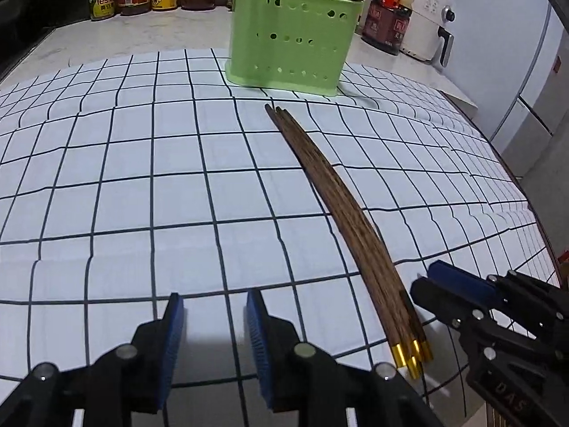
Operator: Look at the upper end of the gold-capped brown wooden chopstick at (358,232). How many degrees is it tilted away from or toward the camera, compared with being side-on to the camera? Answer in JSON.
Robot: {"direction": "away", "degrees": 25}
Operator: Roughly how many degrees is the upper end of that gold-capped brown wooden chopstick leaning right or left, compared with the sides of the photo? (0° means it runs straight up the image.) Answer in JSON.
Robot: {"direction": "left", "degrees": 29}
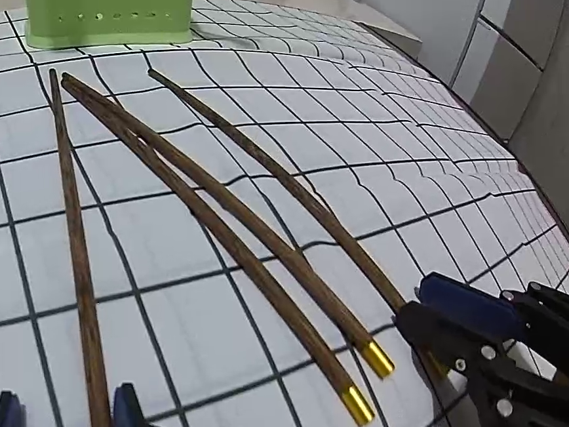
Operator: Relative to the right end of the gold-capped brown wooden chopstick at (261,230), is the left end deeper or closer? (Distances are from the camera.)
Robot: Deeper
